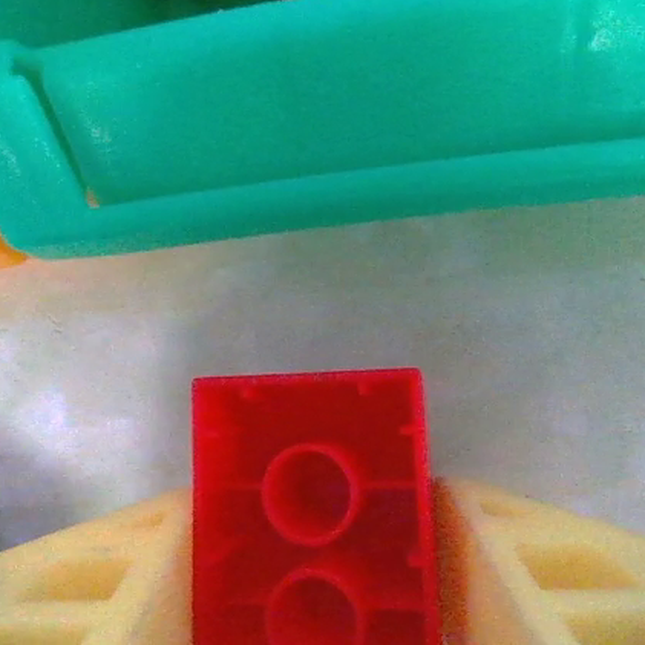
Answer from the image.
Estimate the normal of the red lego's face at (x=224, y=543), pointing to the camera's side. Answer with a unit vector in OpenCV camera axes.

(-0.18, -0.13, -0.97)

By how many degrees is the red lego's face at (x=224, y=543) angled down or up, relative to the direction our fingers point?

37 degrees up

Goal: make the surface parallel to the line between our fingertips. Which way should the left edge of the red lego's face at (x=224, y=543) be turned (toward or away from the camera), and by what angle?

turn it 11 degrees toward the camera

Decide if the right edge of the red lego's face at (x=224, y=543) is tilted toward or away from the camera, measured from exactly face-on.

toward the camera

